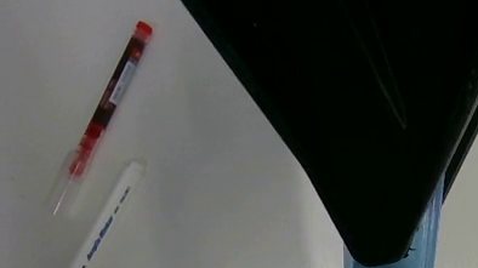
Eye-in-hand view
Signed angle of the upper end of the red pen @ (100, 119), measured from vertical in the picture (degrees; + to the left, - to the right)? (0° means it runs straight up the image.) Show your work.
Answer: Ends: upper (149, 25); lower (52, 212)
Result: -27
